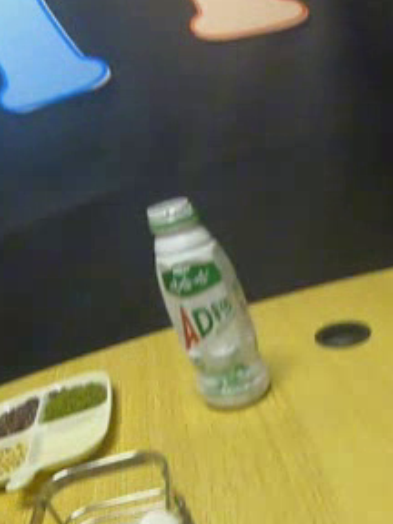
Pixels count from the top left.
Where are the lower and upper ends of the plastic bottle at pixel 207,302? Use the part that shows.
243,406 and 166,200

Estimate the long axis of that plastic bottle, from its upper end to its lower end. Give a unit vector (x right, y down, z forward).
[0.29, 0.94, 0.18]

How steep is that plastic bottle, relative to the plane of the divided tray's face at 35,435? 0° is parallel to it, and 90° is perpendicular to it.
84°

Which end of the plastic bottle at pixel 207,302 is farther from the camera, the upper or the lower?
the lower end

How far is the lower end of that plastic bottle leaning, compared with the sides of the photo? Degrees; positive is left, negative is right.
-20

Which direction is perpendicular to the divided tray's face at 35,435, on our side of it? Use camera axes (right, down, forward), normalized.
[-0.30, -0.91, -0.27]

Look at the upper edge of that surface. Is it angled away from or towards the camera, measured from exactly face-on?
away from the camera

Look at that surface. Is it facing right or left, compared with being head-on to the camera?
left

